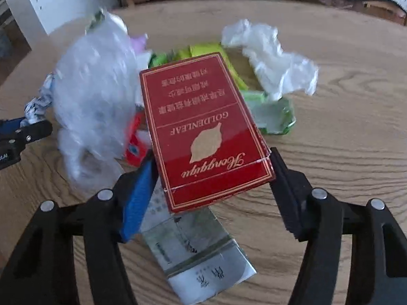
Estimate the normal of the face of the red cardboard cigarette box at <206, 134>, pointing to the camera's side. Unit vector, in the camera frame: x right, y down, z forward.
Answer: [-0.09, -0.31, -0.95]
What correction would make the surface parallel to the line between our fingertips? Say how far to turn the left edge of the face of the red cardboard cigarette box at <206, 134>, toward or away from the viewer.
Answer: Turn it 3 degrees toward the viewer
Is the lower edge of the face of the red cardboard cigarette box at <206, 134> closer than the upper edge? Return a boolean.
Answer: True
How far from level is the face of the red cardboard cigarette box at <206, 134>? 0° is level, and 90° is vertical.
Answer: 10 degrees
